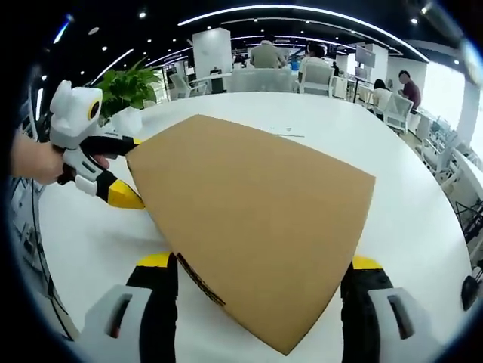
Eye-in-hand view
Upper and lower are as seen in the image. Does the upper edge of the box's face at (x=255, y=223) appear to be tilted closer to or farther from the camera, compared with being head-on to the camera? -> farther
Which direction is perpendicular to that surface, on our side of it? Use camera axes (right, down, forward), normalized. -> [-0.14, -0.71, -0.69]
